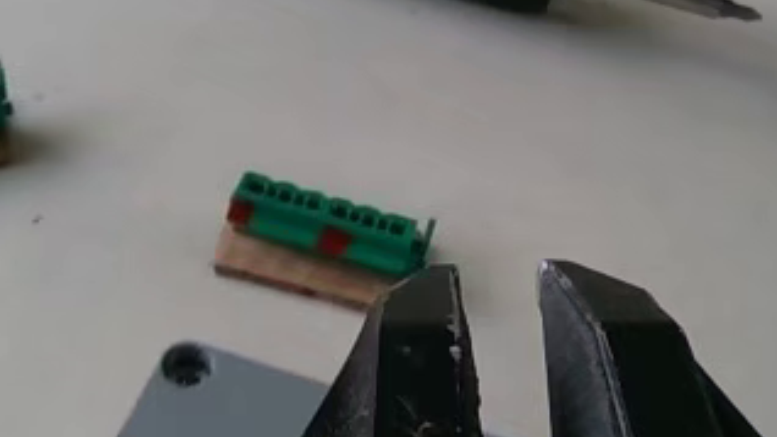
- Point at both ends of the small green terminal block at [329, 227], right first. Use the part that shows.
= [426, 255] and [230, 199]
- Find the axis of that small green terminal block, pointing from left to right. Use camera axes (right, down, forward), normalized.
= (0.96, 0.28, 0.00)
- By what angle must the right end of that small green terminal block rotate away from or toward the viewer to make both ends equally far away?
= turn it 3 deg away from the viewer
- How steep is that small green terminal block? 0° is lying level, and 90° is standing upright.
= 2 deg
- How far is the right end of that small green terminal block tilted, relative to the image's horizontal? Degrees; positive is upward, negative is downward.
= -16
